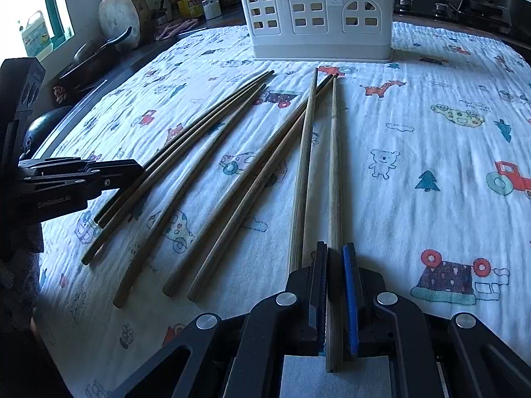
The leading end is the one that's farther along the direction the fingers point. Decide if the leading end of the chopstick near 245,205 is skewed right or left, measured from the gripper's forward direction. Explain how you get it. Ends: upper 307,113; lower 190,300
Axis, lower to upper (right, down, forward): x=0.47, y=-0.76, z=0.45
Fingers: x=0.24, y=-0.30, z=0.92
Result: right
